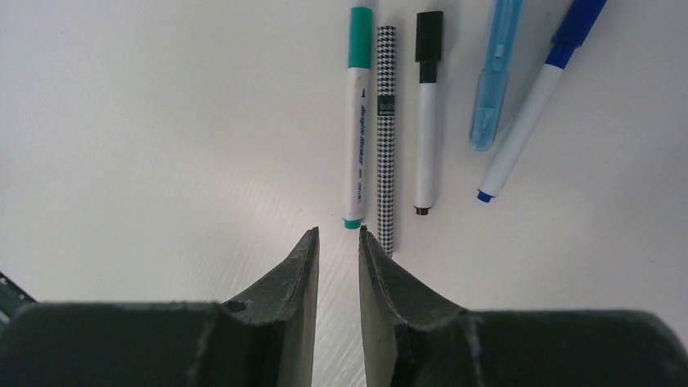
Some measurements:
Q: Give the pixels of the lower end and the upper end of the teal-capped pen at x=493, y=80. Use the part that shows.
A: x=478, y=150 and x=510, y=0
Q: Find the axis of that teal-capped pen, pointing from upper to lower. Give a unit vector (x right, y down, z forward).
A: x=-0.06, y=0.92, z=0.39
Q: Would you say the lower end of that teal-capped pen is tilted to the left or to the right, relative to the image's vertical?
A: left
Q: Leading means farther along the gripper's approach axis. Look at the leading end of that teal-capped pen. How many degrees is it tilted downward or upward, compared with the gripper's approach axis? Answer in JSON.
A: {"direction": "up", "degrees": 62}
